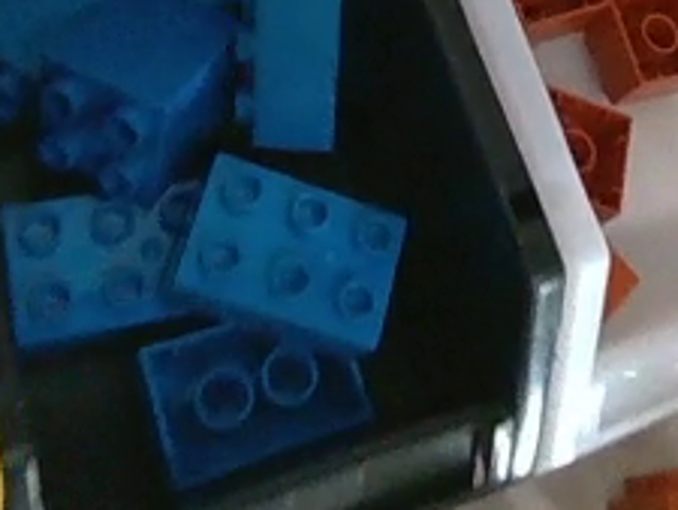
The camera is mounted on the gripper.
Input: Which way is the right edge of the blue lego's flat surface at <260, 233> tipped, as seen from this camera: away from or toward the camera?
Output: away
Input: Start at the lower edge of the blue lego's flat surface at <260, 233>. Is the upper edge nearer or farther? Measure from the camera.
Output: farther
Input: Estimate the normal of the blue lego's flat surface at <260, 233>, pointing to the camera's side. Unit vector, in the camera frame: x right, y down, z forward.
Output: (0.30, -0.18, -0.94)
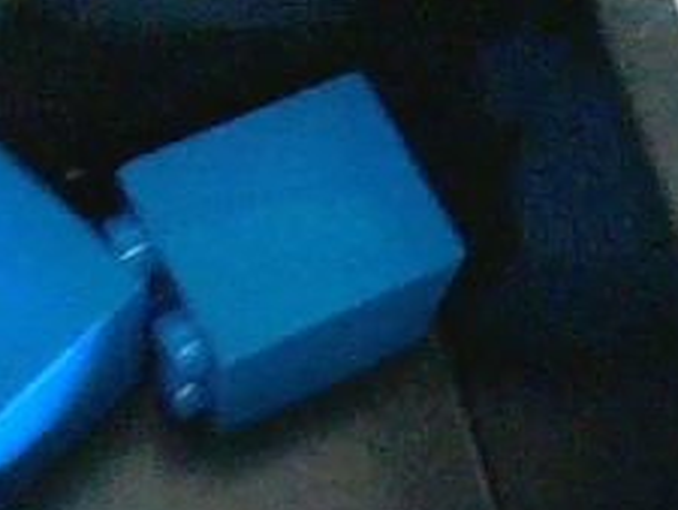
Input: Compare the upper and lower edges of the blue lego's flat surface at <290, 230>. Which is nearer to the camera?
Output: lower
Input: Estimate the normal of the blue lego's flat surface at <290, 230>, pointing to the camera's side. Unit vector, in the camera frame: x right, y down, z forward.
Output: (0.14, -0.43, -0.89)
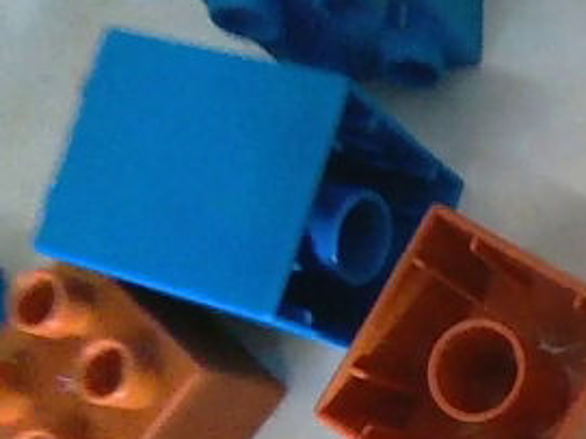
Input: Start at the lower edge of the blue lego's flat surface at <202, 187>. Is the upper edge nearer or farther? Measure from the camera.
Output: farther
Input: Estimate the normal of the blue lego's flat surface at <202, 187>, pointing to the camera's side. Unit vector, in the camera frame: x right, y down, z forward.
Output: (-0.58, -0.34, -0.74)
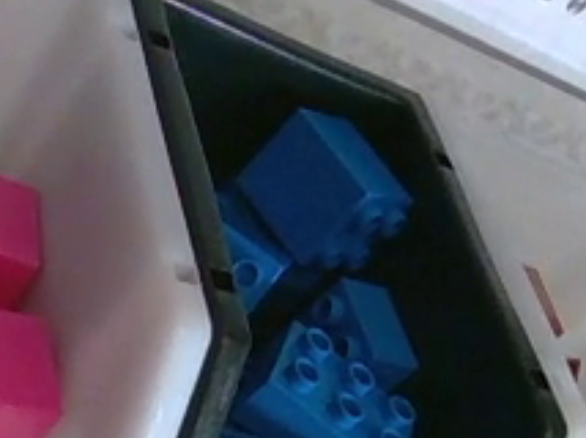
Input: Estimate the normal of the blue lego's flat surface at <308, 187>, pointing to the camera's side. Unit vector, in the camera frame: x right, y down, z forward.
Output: (-0.52, -0.05, -0.86)
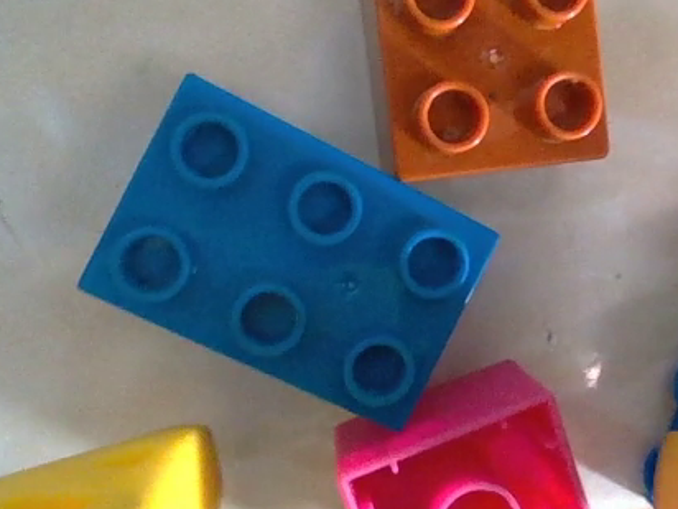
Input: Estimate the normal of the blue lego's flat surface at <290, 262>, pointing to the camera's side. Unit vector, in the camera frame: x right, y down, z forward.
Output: (0.03, 0.09, -1.00)
